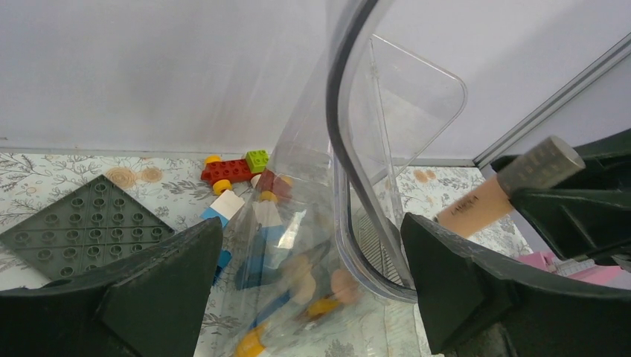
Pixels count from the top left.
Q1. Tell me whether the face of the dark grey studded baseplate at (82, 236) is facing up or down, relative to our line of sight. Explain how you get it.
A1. Normal (right, down, forward): x=0.41, y=-0.58, z=-0.70
Result: up

